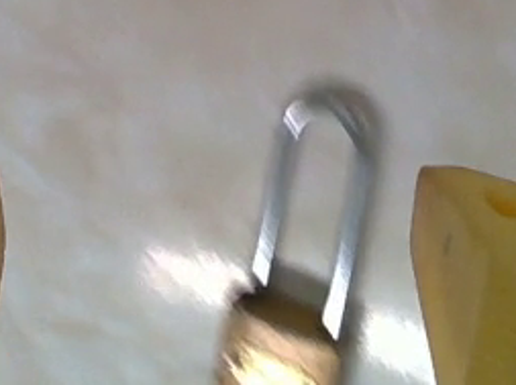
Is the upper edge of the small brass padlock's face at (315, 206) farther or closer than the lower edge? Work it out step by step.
Normal (right, down, forward): [-0.44, 0.34, -0.83]
Result: Closer
